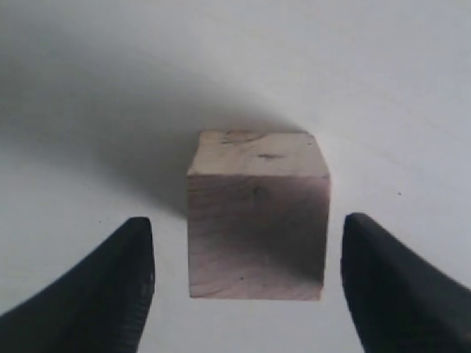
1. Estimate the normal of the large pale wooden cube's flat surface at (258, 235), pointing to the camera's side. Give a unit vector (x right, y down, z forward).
(-0.03, 0.36, -0.93)
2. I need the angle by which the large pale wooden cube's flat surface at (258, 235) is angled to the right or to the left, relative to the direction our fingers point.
left by 2 deg
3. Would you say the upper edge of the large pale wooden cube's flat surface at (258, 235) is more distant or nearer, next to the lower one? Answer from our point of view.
nearer
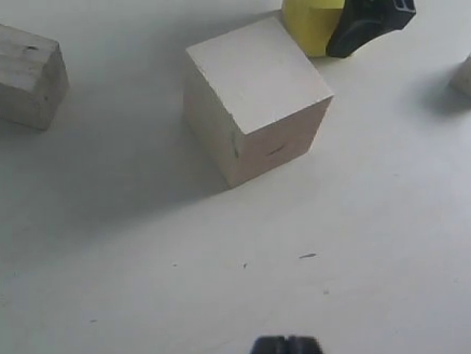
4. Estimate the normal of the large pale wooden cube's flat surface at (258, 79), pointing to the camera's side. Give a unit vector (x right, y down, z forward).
(0.12, -0.48, -0.87)
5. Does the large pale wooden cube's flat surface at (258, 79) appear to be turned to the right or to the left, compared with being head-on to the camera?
right
